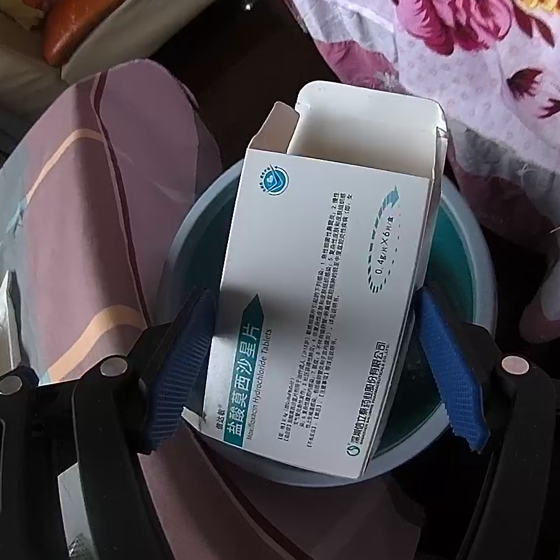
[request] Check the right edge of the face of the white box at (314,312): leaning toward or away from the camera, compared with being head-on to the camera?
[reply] Toward.
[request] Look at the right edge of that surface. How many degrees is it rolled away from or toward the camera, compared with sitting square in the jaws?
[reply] 10 degrees toward.
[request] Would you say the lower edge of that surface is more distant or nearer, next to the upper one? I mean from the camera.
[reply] More distant.
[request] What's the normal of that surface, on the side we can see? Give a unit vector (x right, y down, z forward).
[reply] (-0.26, 0.12, -0.96)
